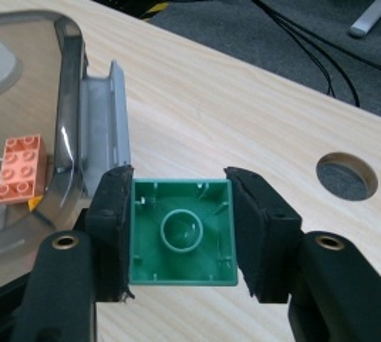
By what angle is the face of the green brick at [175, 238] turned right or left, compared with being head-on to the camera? 2 deg right.
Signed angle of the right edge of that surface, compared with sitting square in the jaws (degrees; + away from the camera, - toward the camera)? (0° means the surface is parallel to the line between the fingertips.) -2
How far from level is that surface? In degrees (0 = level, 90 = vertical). 9 deg.
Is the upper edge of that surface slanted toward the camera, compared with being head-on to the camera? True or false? False.
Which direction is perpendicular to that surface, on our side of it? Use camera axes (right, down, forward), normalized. [0.08, -0.40, -0.91]
